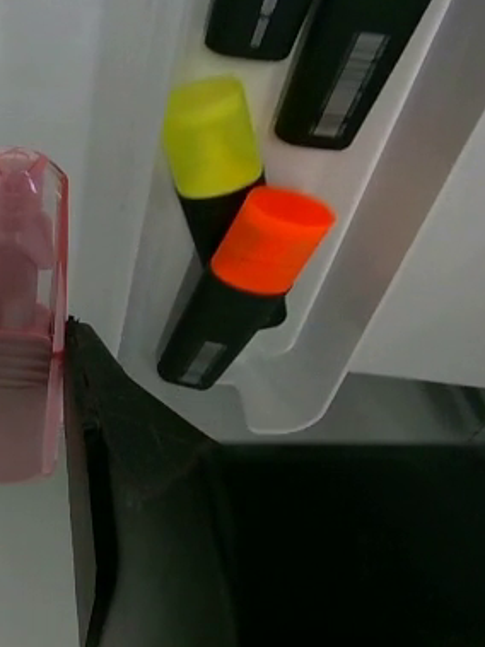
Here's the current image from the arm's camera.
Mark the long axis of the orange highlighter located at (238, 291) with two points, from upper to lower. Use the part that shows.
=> (303, 192) and (176, 387)
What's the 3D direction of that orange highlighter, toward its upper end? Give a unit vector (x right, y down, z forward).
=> x=0.36, y=-0.53, z=-0.77
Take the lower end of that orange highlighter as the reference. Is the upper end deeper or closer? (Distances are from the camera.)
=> Closer.
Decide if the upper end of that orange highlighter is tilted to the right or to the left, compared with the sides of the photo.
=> Right.
